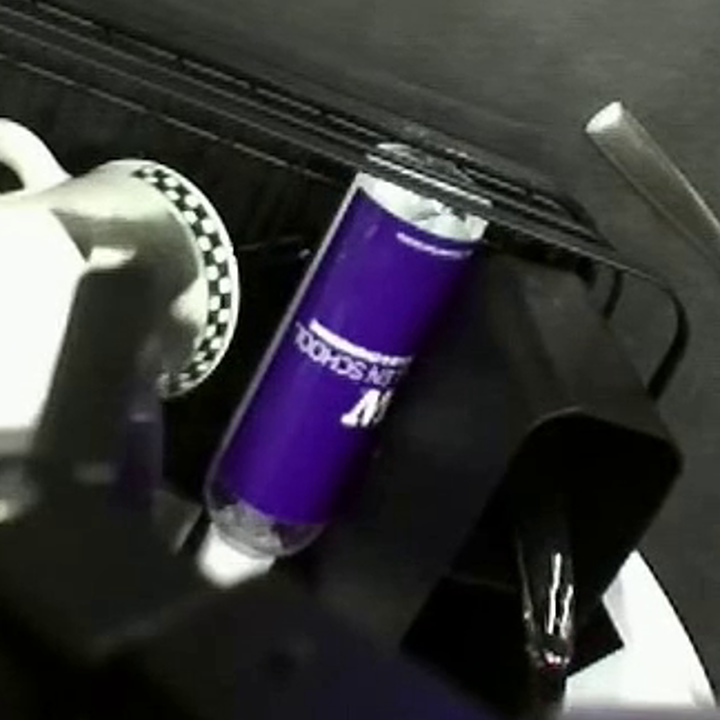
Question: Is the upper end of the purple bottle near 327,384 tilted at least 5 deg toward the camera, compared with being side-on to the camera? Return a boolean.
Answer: true

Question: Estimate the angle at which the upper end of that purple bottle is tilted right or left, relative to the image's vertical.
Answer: right by 26 deg

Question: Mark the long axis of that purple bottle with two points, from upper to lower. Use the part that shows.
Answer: 422,188 and 228,585

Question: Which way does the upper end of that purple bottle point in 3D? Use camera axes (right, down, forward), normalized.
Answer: (0.41, -0.83, -0.39)

